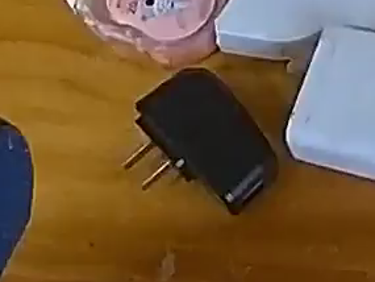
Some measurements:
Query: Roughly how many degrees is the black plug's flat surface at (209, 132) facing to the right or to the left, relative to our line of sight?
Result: to the left by 8 deg
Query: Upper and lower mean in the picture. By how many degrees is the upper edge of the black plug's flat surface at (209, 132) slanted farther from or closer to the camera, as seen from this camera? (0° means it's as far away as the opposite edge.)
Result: farther from the camera by 27 deg
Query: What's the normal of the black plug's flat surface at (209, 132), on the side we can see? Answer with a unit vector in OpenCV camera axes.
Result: (-0.14, -0.44, -0.89)
